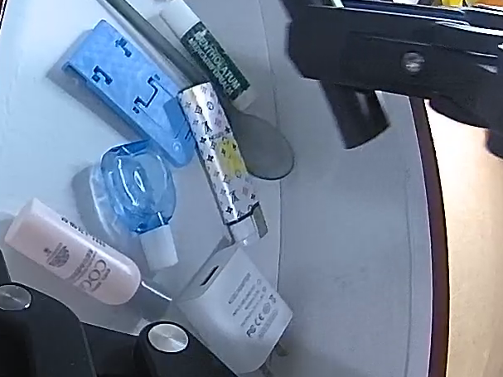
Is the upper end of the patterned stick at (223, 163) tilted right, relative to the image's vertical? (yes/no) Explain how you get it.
Ends: upper (191, 85); lower (251, 242)
Result: No.
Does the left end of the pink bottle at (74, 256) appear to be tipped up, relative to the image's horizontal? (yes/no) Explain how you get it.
Ends: left (13, 218); right (135, 294)
Result: Yes.
